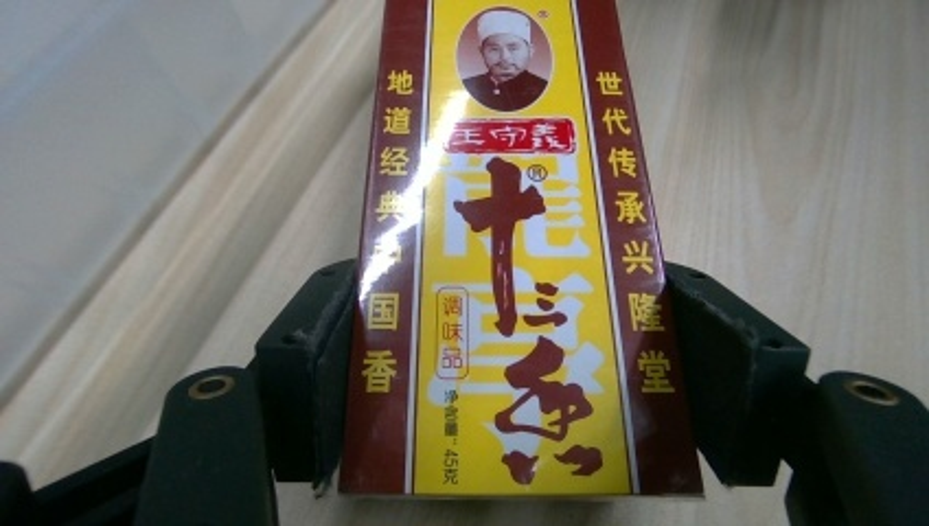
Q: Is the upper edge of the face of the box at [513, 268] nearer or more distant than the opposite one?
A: more distant
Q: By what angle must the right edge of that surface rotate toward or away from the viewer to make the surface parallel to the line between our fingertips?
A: turn it toward the viewer by 1 degree
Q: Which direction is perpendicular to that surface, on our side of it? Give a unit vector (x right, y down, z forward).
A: [0.01, -0.40, -0.92]
